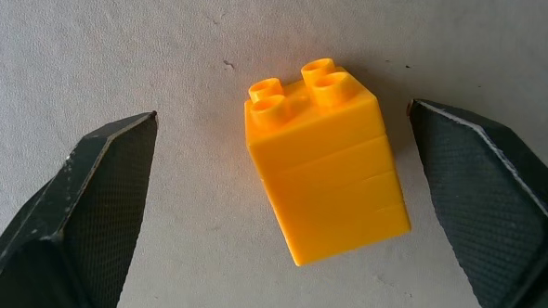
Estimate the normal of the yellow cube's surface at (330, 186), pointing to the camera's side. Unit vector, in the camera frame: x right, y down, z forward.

x=0.05, y=0.43, z=-0.90

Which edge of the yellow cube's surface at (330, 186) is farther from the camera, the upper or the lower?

lower

